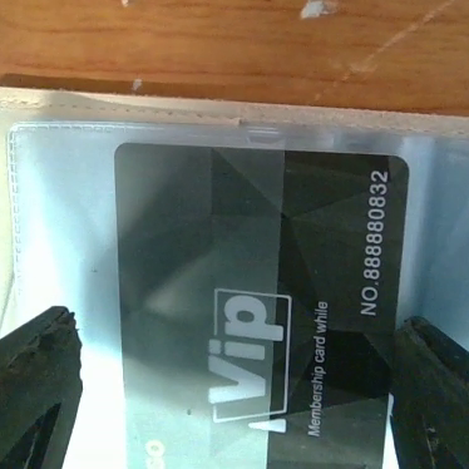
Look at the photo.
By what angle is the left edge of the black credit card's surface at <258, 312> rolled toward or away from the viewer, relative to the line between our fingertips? 12° away.
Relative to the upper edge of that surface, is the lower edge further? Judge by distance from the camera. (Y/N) Y
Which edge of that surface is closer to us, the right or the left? Right.
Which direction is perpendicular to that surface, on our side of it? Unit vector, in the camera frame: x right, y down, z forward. x=-0.22, y=0.29, z=-0.93
